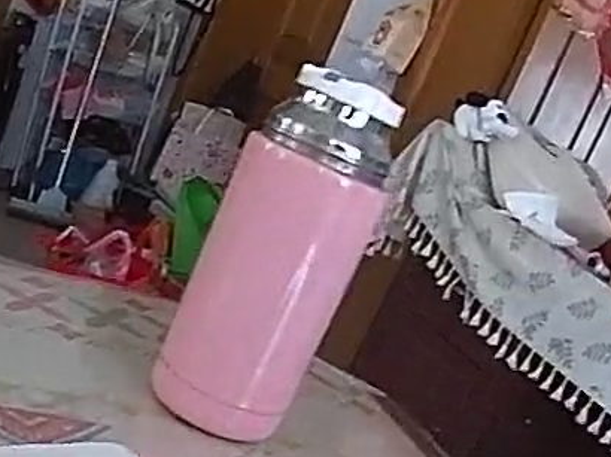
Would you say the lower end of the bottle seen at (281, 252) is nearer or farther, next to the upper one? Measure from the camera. Farther.
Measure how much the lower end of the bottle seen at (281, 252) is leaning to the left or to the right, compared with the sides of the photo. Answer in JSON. {"direction": "left", "degrees": 23}
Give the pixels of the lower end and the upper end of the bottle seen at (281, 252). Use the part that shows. (205, 429) and (354, 77)
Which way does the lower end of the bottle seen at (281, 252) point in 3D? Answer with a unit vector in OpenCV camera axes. [-0.40, 0.91, 0.10]
